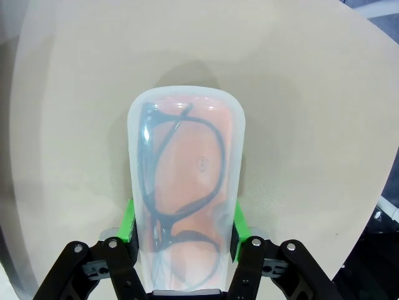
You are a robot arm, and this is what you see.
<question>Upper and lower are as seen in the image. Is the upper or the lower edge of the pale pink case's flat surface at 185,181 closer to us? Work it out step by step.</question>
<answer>Normal (right, down, forward): [0.04, 0.23, -0.97]
Result: upper</answer>
